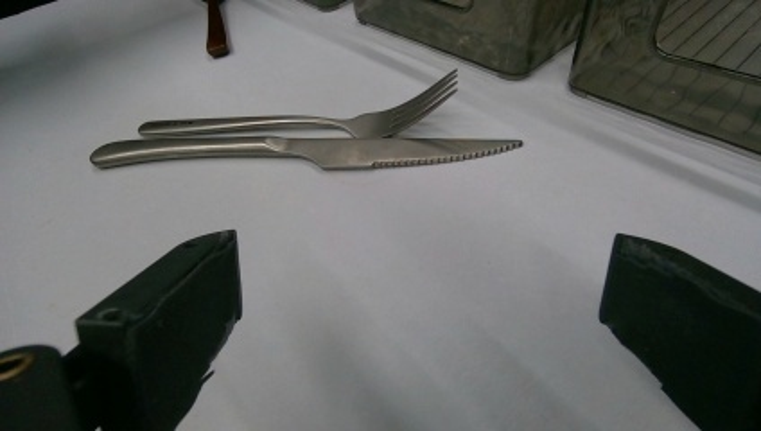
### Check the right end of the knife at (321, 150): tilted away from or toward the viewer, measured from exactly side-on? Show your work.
Ends: right (520, 153); left (89, 148)
Axis, left to right (right, down, forward): x=0.98, y=0.04, z=-0.18
Result: Toward.

